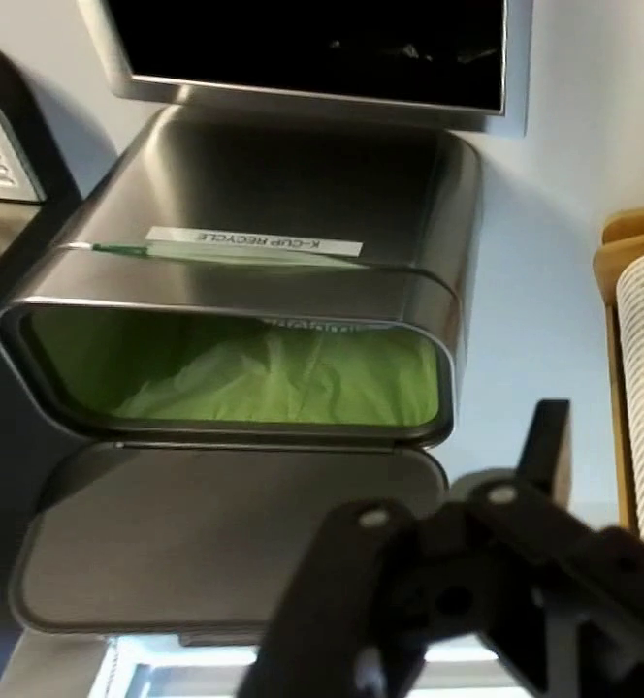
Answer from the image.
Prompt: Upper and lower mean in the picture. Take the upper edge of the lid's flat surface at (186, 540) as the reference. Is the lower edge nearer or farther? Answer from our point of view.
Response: nearer

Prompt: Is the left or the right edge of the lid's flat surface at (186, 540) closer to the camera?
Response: right

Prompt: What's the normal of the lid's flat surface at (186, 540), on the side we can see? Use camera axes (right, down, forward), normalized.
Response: x=-0.20, y=-0.45, z=-0.87

